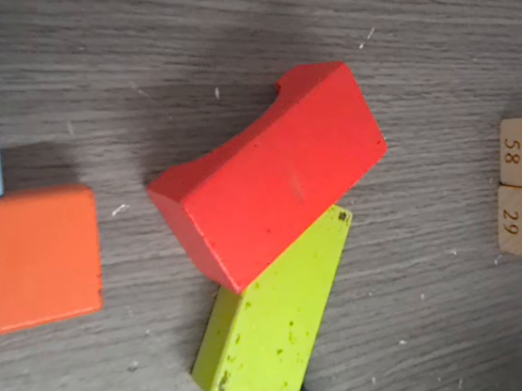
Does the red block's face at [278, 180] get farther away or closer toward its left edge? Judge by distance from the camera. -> closer
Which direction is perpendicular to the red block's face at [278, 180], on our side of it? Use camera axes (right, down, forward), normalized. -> [0.47, 0.12, -0.88]
